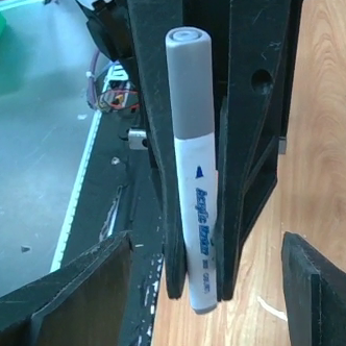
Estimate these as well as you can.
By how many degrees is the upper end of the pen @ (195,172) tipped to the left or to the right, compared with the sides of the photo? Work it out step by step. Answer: Ends: upper (186,27); lower (204,313)
Result: 4° to the left
